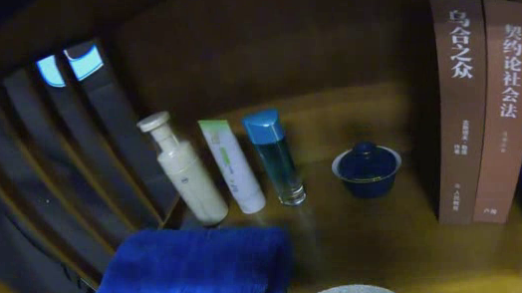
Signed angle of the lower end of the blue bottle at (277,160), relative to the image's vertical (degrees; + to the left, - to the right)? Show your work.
Ends: lower (296,208); upper (258,113)
Result: -22
